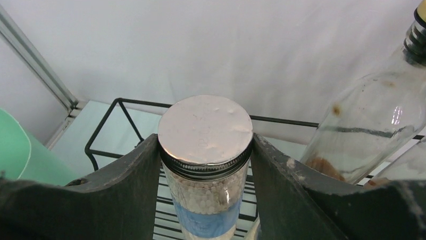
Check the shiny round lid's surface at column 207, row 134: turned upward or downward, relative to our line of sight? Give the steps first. Normal (right, down, forward): (-0.02, -0.62, -0.79)
Result: Up
